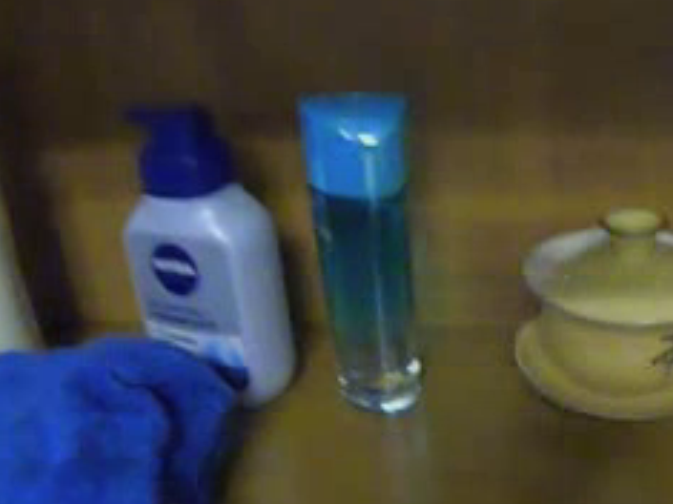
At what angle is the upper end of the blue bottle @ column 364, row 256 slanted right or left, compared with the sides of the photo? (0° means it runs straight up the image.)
left by 6°
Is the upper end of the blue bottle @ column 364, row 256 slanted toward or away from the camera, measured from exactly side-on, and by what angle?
toward by 27°
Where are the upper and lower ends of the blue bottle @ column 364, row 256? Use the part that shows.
column 350, row 95 and column 384, row 417
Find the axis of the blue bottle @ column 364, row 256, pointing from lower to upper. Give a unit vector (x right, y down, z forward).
x=-0.11, y=-0.90, z=-0.43
